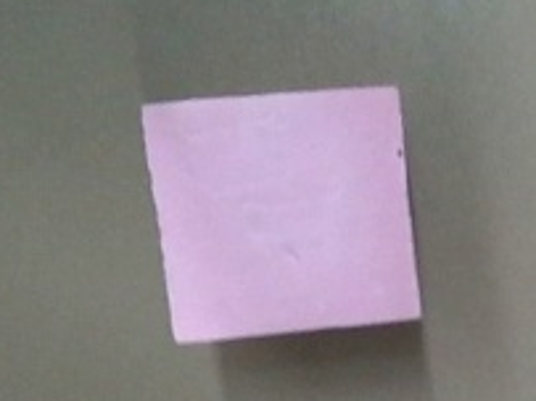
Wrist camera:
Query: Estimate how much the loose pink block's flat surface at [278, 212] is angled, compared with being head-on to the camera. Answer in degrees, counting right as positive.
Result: -7
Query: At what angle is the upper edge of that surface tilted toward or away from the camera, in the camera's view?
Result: Away from the camera by 2 degrees
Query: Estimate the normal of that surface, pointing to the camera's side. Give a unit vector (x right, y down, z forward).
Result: (-0.13, -0.04, -0.99)
